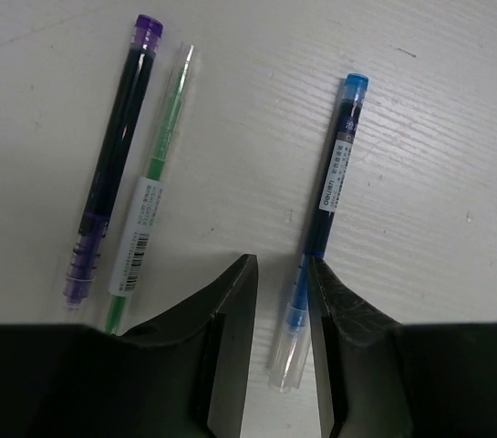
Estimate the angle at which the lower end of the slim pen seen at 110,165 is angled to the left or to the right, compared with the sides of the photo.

15 degrees left

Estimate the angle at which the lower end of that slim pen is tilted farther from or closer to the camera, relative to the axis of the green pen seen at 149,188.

2 degrees farther

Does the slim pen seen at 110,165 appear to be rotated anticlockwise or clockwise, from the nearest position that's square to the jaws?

clockwise

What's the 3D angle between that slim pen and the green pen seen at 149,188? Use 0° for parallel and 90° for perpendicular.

2 degrees

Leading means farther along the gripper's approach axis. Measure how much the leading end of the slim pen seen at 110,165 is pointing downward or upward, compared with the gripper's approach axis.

43 degrees up

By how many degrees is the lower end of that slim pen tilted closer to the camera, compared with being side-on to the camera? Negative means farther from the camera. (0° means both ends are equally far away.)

-4

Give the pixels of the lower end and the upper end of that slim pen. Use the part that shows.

71,309 and 151,18

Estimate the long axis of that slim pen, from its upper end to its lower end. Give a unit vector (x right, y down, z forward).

[-0.29, 0.95, 0.10]

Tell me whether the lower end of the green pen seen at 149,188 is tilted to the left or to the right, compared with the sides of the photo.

left

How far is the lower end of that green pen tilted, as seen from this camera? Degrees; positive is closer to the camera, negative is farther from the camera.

-4

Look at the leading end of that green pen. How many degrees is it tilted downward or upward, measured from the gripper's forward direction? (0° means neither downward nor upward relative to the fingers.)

42 degrees up

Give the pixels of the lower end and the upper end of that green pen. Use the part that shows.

110,333 and 189,44

